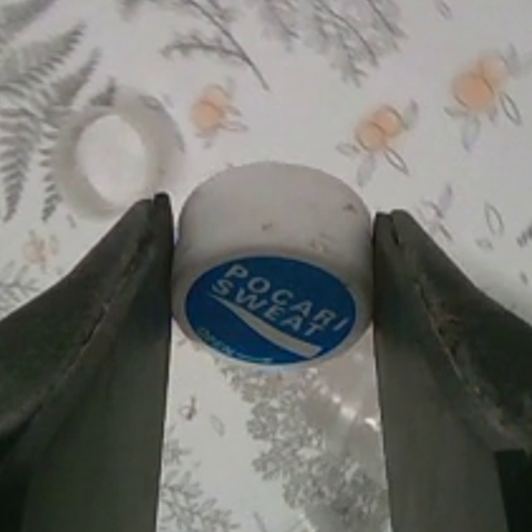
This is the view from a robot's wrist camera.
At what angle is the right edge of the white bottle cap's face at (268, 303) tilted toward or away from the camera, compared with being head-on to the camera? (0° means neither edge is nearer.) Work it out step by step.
Normal (right, down, forward): [-0.03, 0.71, -0.70]
Result: Toward by 2 degrees
